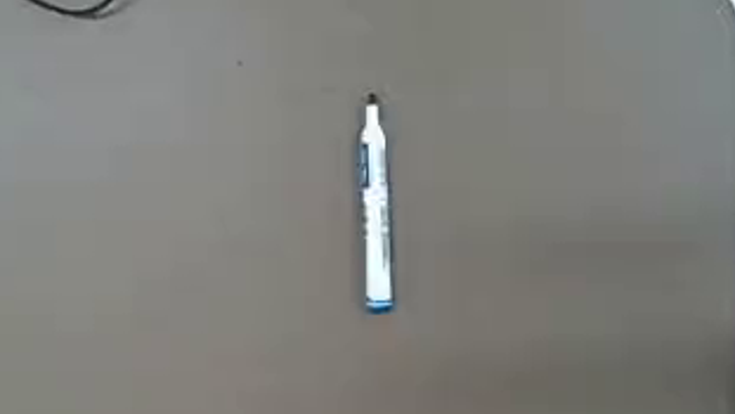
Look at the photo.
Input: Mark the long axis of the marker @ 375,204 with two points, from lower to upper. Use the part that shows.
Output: 379,311 and 370,95
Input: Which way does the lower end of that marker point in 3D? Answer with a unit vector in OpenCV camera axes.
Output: [0.05, 1.00, 0.01]
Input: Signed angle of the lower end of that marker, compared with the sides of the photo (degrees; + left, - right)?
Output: -3
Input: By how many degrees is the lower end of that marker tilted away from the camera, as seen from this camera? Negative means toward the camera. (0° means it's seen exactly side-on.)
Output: 0
